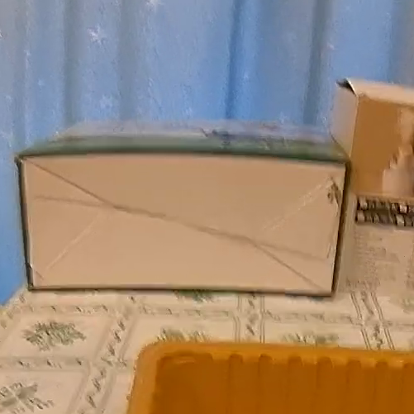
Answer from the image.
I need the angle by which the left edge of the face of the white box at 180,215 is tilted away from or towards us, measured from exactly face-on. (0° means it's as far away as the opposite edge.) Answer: 6 degrees away
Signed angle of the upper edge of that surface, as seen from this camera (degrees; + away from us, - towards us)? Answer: -15
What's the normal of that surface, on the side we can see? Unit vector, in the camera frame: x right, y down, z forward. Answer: x=-0.06, y=0.24, z=-0.97
